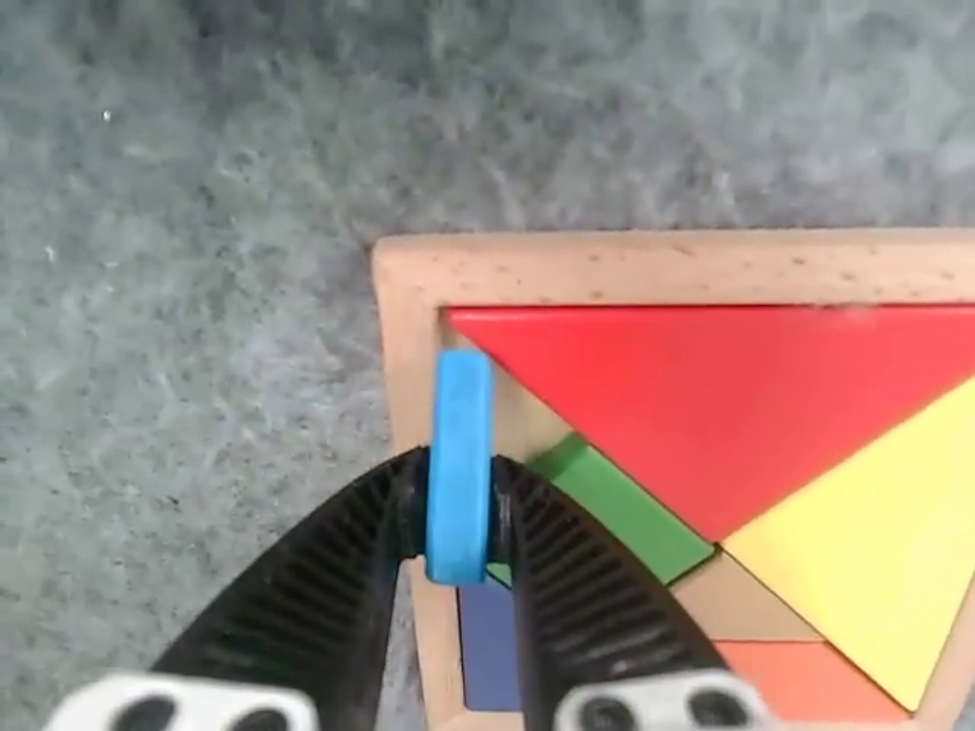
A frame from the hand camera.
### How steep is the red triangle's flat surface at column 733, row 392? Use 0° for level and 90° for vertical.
2 deg.

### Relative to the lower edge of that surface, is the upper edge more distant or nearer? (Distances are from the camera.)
Nearer.

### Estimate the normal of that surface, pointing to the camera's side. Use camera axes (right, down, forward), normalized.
[-0.02, 0.45, -0.89]

